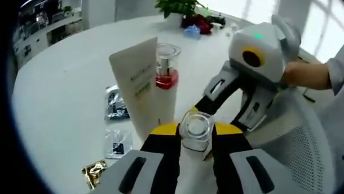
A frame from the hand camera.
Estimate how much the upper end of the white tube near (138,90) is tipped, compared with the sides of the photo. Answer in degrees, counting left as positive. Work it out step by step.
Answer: Ends: upper (134,38); lower (150,140)
Result: 9
